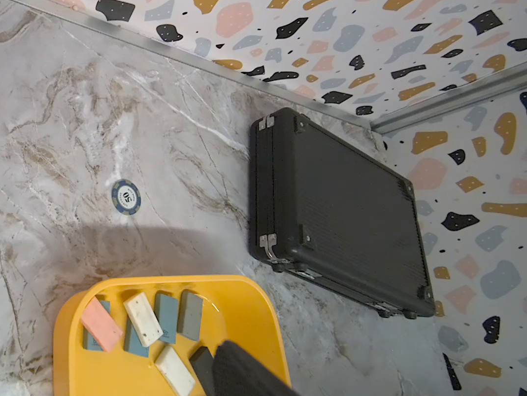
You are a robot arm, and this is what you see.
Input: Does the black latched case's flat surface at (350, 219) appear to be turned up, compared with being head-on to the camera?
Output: Yes.
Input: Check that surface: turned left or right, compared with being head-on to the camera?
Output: Right.
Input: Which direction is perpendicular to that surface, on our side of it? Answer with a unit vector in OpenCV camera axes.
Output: x=0.80, y=-0.22, z=-0.56
